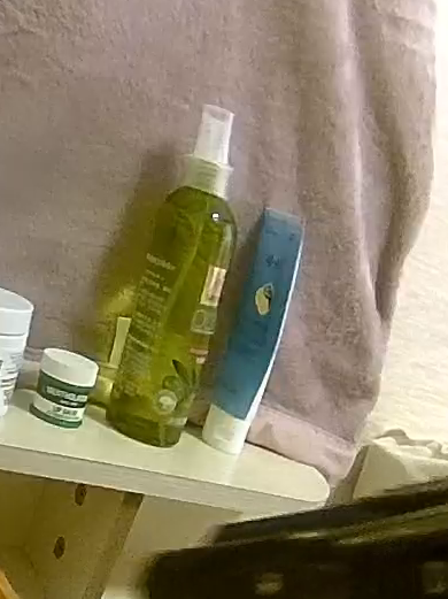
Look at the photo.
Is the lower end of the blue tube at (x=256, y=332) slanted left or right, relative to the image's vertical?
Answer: left
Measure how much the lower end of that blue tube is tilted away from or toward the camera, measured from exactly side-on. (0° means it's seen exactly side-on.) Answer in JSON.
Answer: {"direction": "away", "degrees": 2}
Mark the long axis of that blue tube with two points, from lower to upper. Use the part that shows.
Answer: (x=215, y=447) and (x=288, y=214)
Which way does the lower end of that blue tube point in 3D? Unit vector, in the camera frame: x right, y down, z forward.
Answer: x=-0.33, y=0.94, z=0.02
